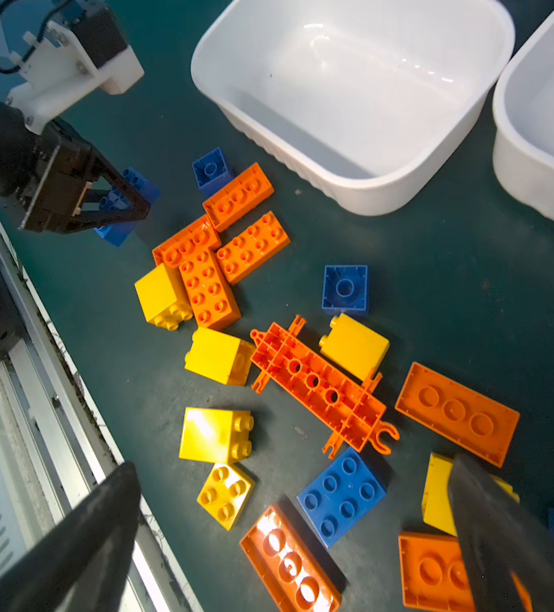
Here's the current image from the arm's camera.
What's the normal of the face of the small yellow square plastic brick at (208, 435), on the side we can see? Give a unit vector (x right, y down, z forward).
(-0.32, -0.21, -0.92)
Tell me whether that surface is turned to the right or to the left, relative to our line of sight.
to the left
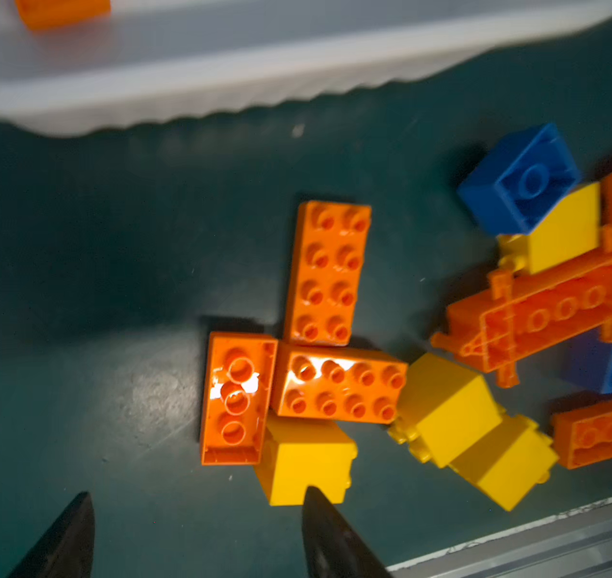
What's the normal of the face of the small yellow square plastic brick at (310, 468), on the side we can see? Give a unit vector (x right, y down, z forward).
(0.45, 0.16, -0.88)
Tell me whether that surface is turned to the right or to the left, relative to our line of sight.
to the right
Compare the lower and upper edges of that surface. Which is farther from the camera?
the lower edge
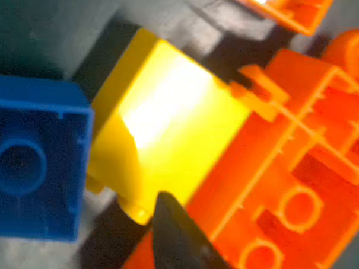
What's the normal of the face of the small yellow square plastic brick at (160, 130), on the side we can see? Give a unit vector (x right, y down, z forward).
(0.40, 0.42, -0.82)
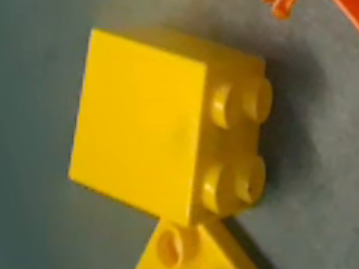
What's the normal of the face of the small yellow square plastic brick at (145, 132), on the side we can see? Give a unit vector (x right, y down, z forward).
(-0.54, 0.14, -0.83)
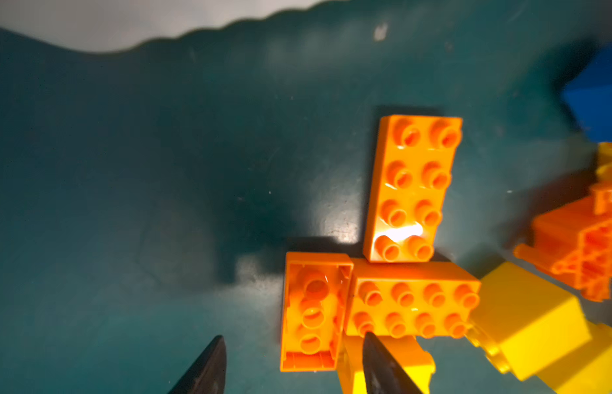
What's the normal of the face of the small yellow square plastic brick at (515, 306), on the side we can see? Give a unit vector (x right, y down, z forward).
(-0.57, -0.70, -0.43)
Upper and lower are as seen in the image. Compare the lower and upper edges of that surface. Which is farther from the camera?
the upper edge
